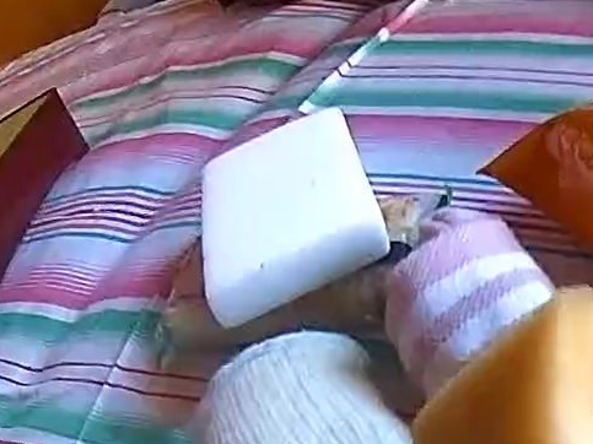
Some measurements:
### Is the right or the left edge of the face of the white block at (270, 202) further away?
the left edge

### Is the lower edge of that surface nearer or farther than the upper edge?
nearer

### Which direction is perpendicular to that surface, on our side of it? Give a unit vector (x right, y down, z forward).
[-0.44, -0.72, -0.54]

